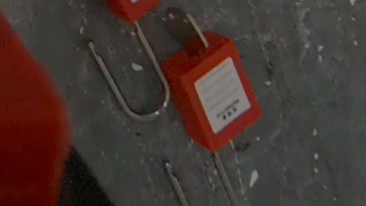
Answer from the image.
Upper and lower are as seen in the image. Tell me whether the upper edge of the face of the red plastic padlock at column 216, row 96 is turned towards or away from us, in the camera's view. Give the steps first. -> Normal (right, down, forward): (0.59, 0.32, -0.74)
Result: Towards
